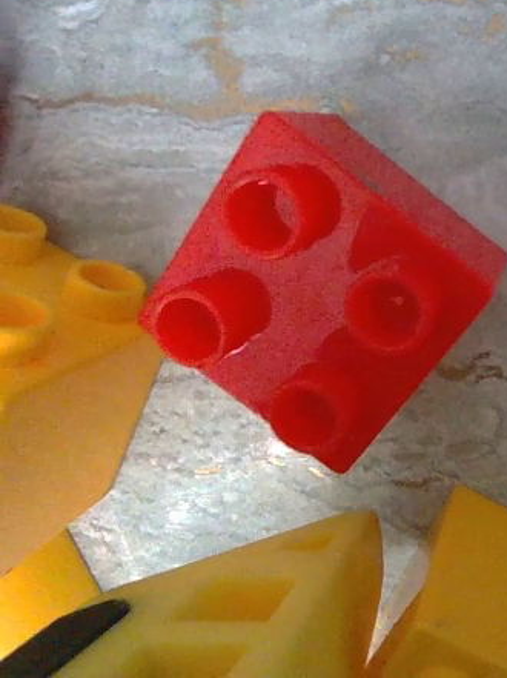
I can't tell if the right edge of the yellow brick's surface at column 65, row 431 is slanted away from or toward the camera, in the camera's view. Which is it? Away.
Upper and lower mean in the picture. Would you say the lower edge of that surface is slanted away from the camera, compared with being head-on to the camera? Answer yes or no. Yes.
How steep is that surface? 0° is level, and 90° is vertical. 89°.
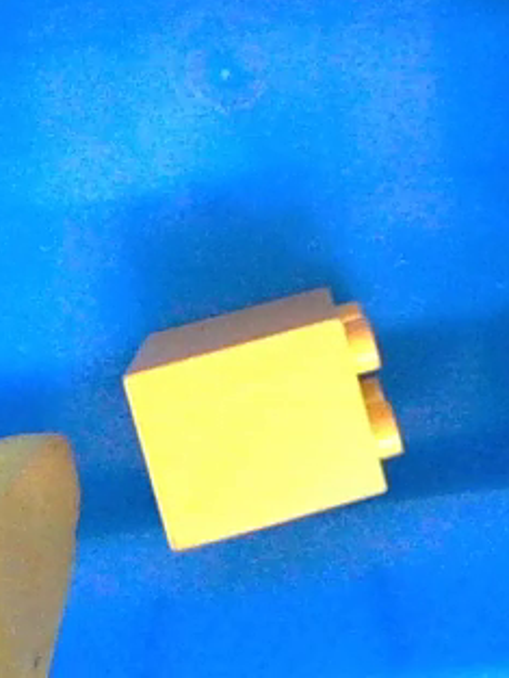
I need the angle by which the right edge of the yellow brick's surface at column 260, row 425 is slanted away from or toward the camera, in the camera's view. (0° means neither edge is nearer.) Toward by 1°.
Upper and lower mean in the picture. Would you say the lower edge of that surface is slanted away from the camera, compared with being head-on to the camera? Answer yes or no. Yes.
